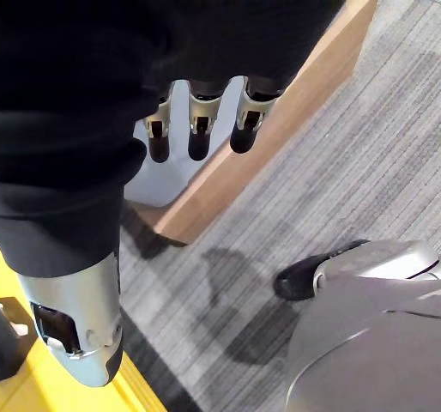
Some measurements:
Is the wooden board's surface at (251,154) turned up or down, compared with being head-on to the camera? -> down
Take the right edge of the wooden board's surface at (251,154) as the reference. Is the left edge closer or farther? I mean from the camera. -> closer
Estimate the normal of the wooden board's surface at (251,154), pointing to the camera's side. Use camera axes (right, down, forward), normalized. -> (0.71, 0.61, -0.33)
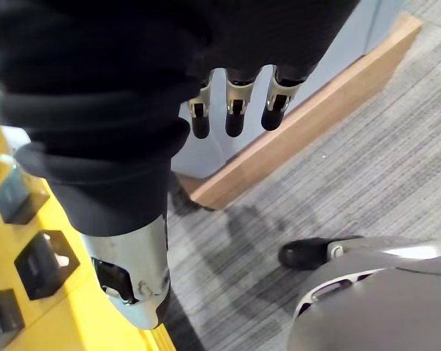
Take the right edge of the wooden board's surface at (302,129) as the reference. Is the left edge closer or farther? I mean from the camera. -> closer
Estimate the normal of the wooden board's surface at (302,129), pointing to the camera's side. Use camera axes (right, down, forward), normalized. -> (0.54, 0.74, -0.40)
